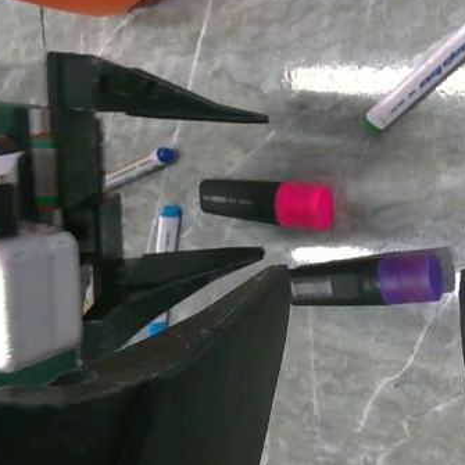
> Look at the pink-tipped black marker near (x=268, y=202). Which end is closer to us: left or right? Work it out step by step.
Ends: left (x=199, y=194); right (x=334, y=211)
Axis, right to left (right, down, forward): [-0.69, -0.13, 0.71]
Result: right
